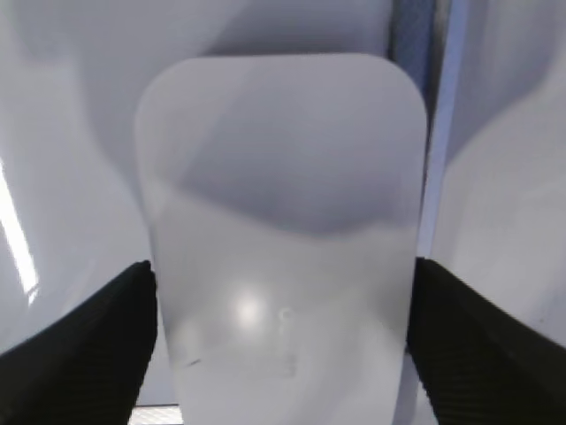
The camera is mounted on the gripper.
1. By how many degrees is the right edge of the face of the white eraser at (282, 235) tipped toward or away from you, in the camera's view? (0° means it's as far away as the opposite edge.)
2° away from me
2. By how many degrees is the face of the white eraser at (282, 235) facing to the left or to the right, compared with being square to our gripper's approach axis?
0°
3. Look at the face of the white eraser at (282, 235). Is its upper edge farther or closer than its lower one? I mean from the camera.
closer
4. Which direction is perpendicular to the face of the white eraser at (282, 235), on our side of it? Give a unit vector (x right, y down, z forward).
(0.03, 0.40, -0.92)
